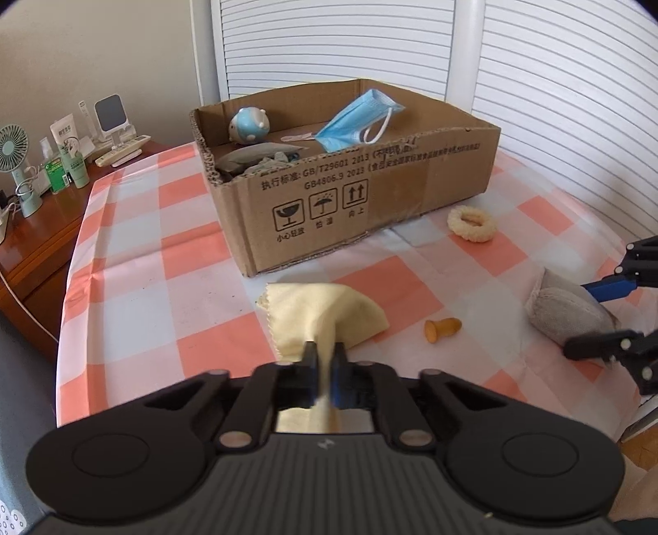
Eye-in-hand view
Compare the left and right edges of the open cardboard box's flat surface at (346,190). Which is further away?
right
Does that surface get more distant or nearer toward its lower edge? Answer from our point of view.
more distant
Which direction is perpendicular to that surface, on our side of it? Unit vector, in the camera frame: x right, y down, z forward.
x=0.47, y=0.63, z=-0.62
